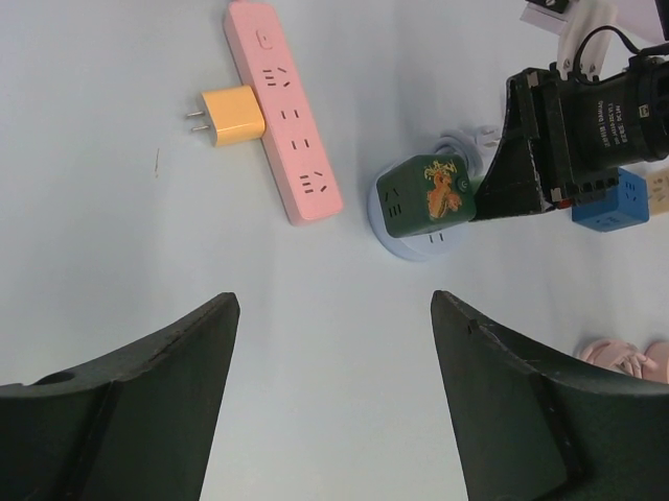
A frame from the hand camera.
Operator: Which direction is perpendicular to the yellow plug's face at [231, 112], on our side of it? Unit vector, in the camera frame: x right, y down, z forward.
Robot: x=0.39, y=-0.22, z=-0.90
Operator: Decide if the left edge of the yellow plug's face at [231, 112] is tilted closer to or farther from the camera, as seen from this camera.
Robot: Closer to the camera.
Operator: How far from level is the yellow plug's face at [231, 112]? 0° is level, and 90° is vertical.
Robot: 1°.
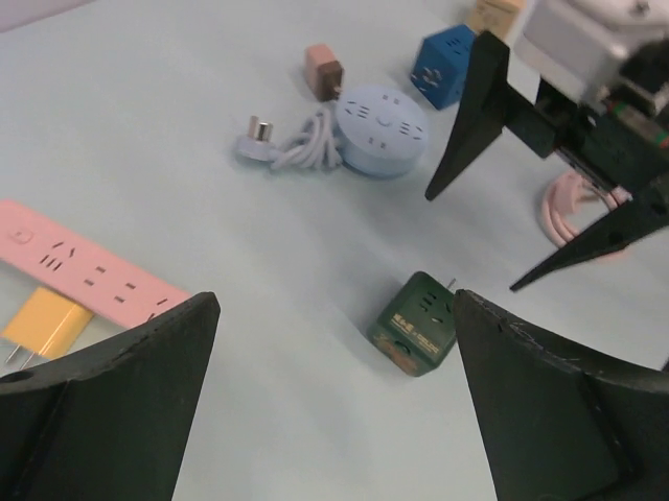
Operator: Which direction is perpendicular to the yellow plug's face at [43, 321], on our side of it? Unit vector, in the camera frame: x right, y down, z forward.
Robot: x=0.12, y=-0.42, z=-0.90
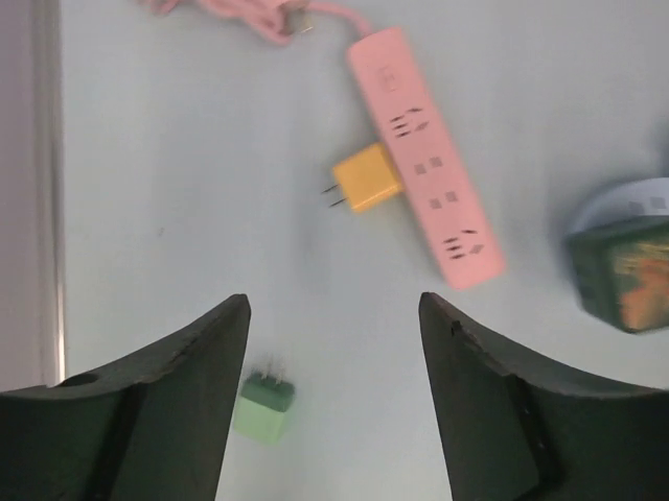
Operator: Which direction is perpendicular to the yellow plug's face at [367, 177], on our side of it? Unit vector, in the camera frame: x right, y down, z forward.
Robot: x=-0.20, y=0.00, z=-0.98
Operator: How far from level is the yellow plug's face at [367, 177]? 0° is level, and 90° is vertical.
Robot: 1°.
